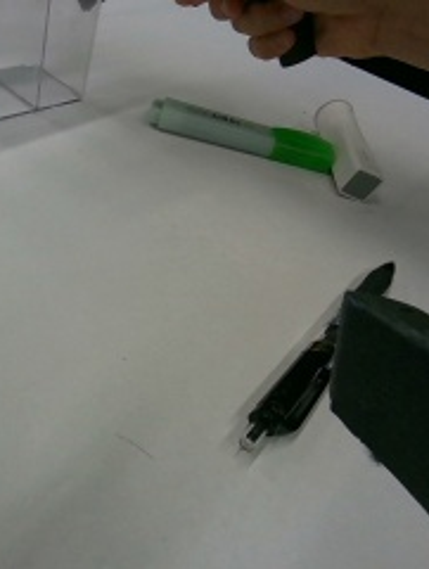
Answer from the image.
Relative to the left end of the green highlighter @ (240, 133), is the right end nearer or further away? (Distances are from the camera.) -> further away
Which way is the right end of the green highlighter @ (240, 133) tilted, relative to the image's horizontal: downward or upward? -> down
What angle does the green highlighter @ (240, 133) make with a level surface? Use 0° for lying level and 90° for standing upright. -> 0 deg
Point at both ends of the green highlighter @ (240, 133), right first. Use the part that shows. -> (336, 157) and (149, 111)
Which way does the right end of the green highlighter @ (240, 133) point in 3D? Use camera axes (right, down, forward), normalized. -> (0.95, 0.23, 0.22)
